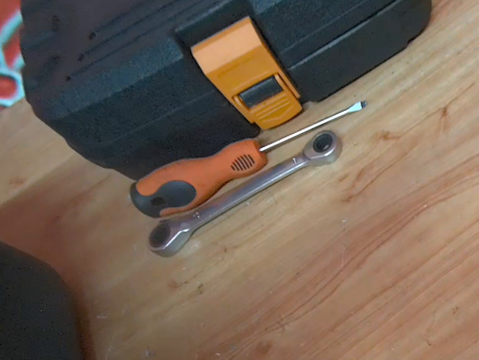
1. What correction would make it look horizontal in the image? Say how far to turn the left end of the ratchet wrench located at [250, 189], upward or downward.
Turn it 29° upward
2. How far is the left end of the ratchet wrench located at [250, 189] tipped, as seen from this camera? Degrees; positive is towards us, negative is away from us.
-21
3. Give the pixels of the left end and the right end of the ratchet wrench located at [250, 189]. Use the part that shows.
[147, 246] and [339, 139]
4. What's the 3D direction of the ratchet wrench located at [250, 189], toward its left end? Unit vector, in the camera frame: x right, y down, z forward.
[-0.80, 0.50, 0.35]
